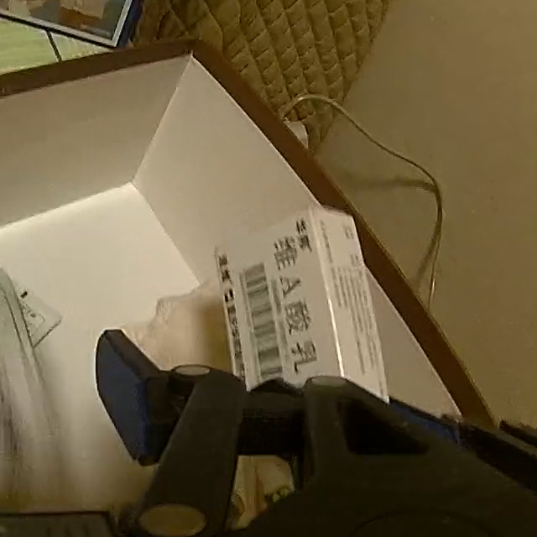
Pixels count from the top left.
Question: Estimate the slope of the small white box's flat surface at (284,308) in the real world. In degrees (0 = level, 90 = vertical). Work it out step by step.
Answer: Normal (right, down, forward): x=-0.66, y=-0.04, z=-0.75
Up: x=0.48, y=-0.49, z=-0.72
Result: 76°

